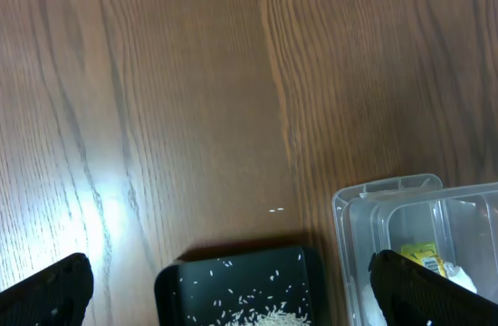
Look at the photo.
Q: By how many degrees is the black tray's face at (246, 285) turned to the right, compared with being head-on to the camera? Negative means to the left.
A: 6
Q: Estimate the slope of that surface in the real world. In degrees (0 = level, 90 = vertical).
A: 0°
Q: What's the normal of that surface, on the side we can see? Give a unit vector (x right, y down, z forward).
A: [0.11, -0.01, -0.99]
